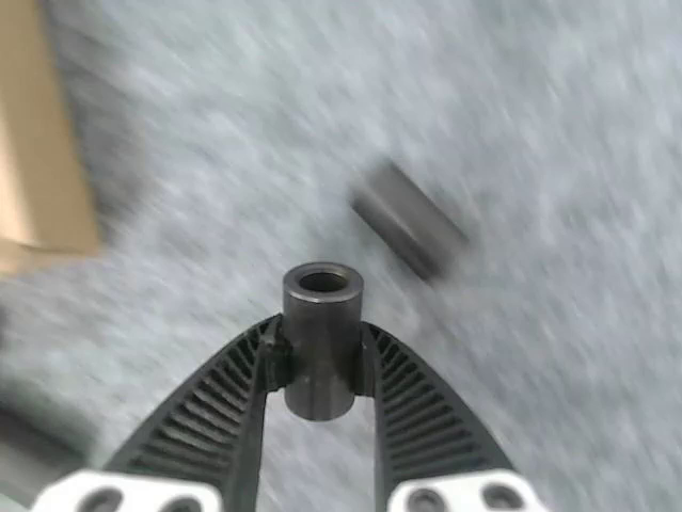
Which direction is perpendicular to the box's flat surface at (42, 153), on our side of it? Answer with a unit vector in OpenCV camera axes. x=0.96, y=-0.28, z=0.02
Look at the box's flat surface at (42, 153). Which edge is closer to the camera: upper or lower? lower
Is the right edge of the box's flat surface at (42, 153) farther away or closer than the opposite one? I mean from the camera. farther away
